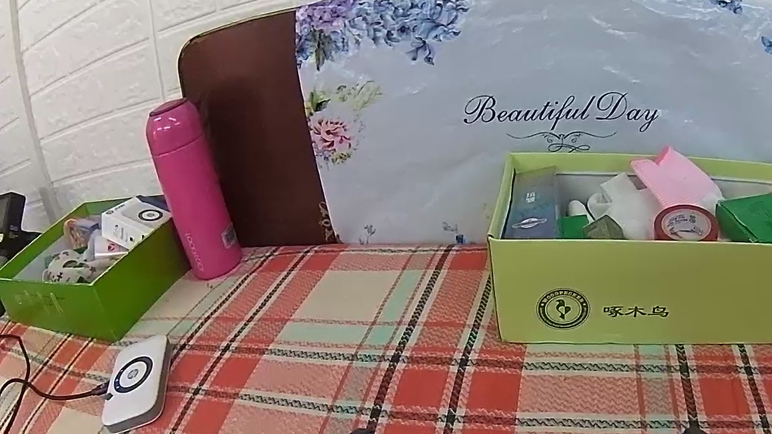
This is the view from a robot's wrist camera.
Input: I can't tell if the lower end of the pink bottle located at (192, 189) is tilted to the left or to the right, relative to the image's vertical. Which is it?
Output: Right
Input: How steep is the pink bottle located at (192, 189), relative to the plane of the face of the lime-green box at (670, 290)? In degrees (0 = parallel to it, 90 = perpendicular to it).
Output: 1 deg
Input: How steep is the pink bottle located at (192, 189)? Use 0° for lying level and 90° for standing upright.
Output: 89 deg
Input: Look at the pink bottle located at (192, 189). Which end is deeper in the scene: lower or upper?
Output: Lower
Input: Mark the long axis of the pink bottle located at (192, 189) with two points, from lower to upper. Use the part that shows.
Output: (222, 275) and (168, 101)
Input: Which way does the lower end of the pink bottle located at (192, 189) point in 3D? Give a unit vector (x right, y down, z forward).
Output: x=0.17, y=0.88, z=0.44
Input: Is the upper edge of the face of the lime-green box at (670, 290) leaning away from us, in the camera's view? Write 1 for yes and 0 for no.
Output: 0
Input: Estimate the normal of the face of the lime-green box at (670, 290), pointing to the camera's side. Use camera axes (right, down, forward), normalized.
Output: x=-0.28, y=0.48, z=-0.83
